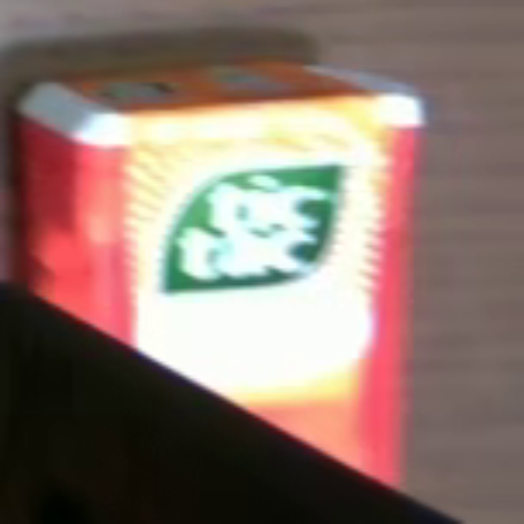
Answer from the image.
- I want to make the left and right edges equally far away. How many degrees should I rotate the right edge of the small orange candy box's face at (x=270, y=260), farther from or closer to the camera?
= Turn it 37 deg closer to the camera
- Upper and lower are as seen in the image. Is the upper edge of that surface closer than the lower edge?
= Yep
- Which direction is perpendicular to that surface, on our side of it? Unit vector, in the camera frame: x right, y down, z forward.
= [0.56, 0.34, -0.75]
